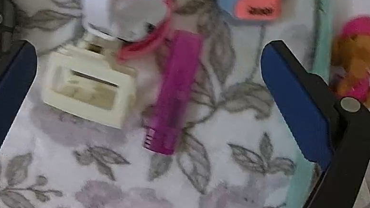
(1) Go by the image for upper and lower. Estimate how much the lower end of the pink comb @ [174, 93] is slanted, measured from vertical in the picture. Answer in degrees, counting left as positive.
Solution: 16
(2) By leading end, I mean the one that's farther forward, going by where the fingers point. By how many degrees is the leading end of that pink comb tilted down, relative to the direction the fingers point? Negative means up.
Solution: -52
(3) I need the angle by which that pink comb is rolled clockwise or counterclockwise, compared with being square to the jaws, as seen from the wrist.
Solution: 19° clockwise
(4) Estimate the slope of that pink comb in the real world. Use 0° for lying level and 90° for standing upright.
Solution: 2°
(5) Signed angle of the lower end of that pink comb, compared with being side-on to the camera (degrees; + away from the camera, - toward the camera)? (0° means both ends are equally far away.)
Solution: 1
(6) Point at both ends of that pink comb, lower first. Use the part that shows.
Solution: [156, 152] and [190, 32]
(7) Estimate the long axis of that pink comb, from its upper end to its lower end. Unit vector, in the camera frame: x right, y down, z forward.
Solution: x=-0.25, y=0.97, z=0.04
